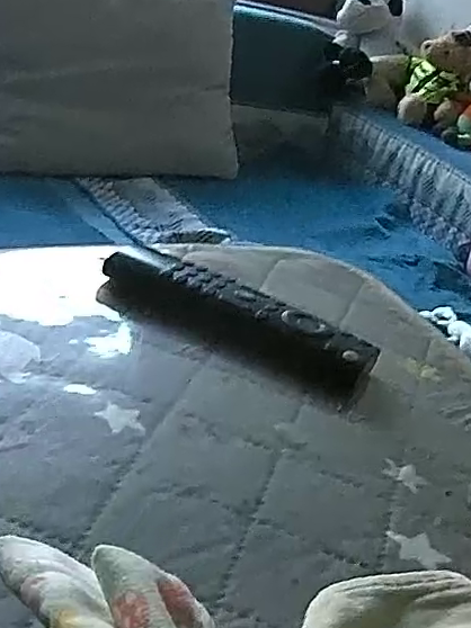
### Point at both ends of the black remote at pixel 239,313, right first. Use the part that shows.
369,375 and 108,256

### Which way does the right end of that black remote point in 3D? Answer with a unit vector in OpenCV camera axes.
[0.87, 0.41, -0.29]

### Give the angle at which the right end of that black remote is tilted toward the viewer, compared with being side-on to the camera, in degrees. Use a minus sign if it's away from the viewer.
17

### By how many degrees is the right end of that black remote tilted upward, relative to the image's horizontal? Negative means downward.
-24

